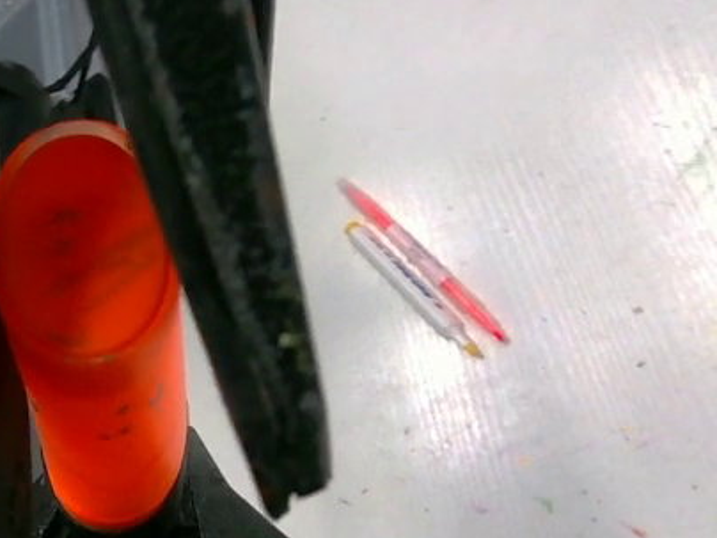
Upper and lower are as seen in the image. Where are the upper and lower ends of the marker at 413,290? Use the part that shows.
348,224 and 481,358
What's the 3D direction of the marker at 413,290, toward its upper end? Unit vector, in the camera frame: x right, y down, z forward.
x=-0.60, y=-0.64, z=0.48
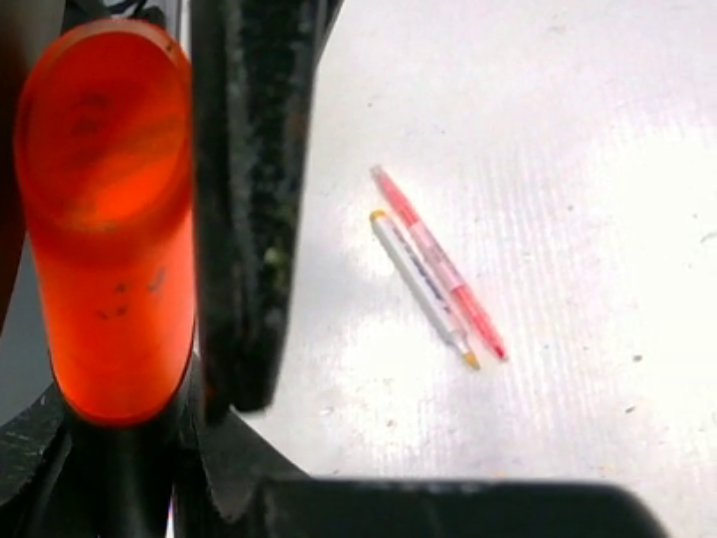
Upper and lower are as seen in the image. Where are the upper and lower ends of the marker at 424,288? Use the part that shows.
373,212 and 477,369
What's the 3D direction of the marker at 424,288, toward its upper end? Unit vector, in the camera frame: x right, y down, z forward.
x=-0.45, y=-0.77, z=0.45
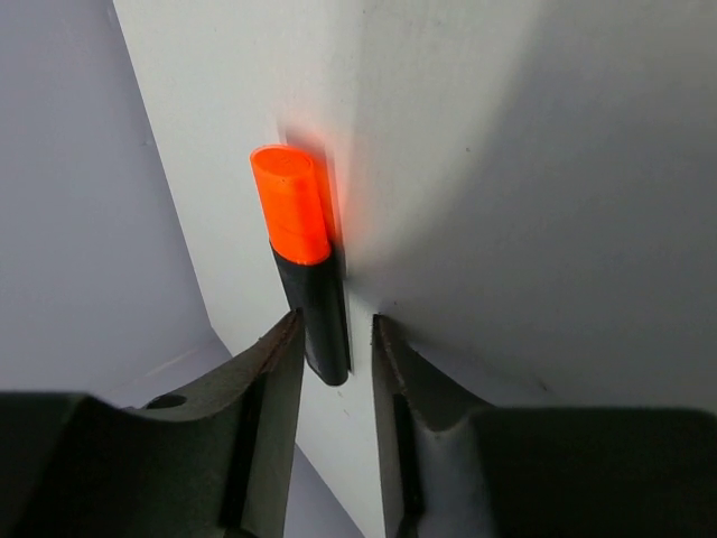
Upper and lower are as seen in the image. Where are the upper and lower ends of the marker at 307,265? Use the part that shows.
276,143 and 338,385
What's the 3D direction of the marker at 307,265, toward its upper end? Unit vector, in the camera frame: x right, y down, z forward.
x=-0.12, y=-0.76, z=-0.64
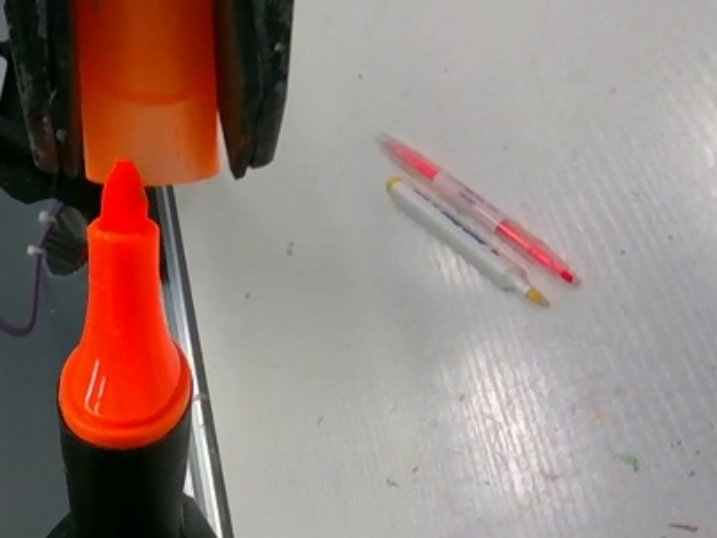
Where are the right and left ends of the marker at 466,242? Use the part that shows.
546,306 and 388,181
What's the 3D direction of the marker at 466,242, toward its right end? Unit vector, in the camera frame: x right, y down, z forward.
x=0.56, y=0.55, z=-0.62
